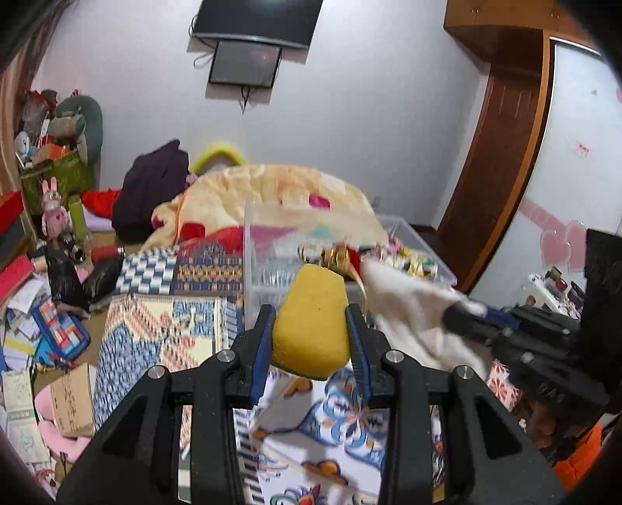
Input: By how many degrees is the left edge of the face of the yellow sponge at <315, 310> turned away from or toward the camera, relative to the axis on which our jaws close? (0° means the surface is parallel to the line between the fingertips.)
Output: Toward by 8°
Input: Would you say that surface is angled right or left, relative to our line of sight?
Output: Right
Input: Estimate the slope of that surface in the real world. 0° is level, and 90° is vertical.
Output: 6°
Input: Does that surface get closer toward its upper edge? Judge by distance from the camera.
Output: No
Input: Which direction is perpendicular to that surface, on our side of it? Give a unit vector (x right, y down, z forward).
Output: (0.15, -0.85, -0.51)
